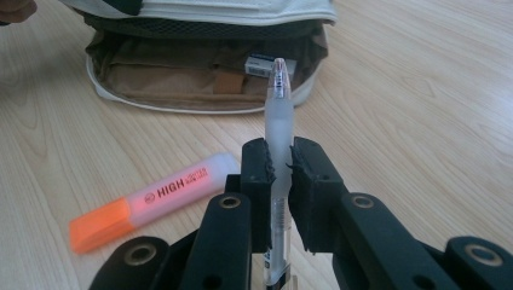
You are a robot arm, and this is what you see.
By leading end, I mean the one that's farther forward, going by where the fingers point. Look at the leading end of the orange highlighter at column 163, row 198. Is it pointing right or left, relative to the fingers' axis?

right

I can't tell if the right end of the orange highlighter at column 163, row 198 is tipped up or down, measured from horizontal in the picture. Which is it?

up

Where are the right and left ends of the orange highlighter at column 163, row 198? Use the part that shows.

column 237, row 163 and column 68, row 243

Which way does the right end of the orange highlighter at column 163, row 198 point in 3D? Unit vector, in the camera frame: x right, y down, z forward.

[0.89, -0.42, 0.16]

